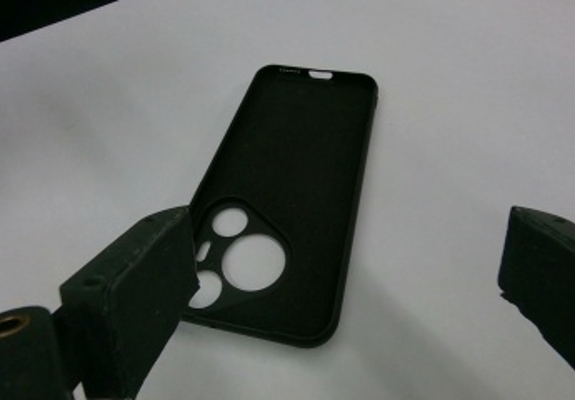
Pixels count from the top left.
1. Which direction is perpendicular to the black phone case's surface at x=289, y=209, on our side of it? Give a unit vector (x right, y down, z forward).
x=-0.10, y=-0.57, z=-0.82
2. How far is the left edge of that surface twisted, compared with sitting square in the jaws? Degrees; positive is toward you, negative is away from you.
-3
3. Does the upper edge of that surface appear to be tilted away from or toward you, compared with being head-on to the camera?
away
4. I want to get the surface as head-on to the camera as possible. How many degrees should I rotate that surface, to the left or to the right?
turn it 6 deg right
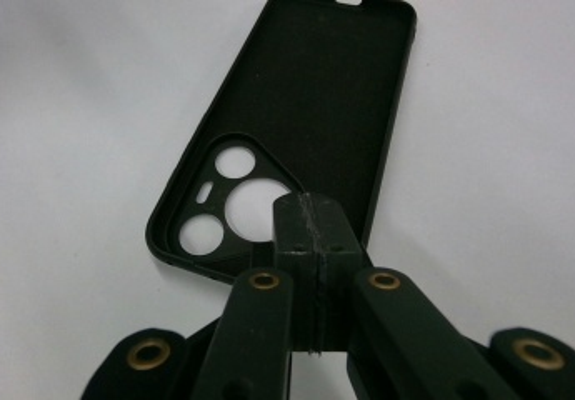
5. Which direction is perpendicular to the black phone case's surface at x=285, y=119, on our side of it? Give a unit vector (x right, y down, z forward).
x=-0.01, y=-0.46, z=-0.89
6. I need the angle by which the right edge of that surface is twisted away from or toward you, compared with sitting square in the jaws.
3 deg toward
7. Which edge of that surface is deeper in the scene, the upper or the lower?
upper
